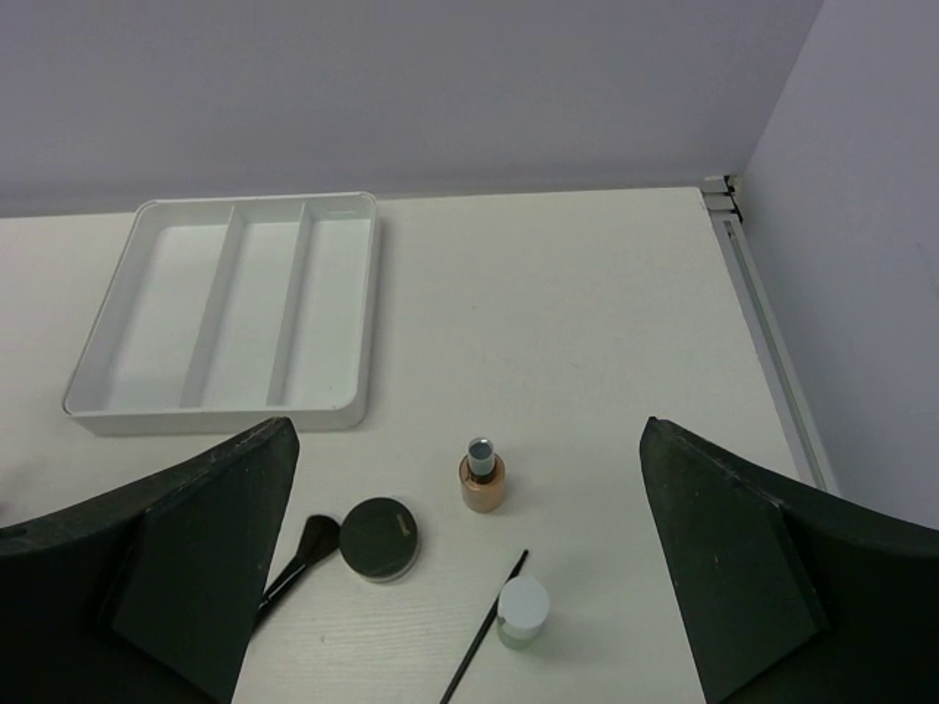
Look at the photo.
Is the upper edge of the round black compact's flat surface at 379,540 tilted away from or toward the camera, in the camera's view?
Away

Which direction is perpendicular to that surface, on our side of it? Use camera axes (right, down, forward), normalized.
(-0.05, -0.45, -0.89)

